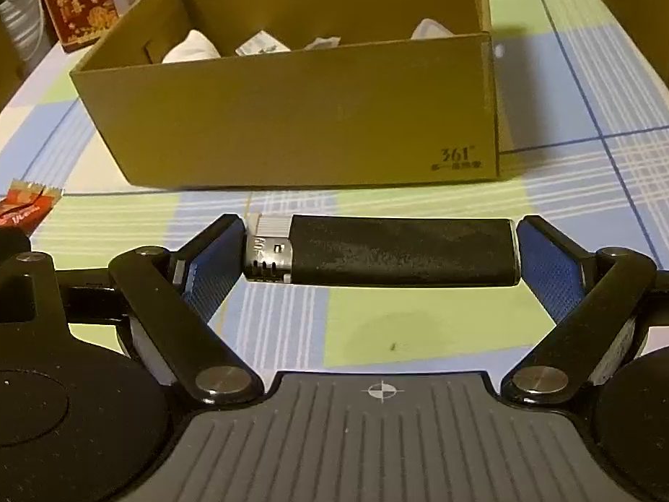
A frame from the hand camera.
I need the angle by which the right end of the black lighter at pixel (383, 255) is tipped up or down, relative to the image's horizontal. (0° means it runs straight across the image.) Down by 2 degrees
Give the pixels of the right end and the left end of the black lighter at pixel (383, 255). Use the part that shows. (520, 256) and (248, 247)
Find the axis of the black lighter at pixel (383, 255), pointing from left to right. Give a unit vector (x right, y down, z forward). x=1.00, y=0.05, z=-0.07
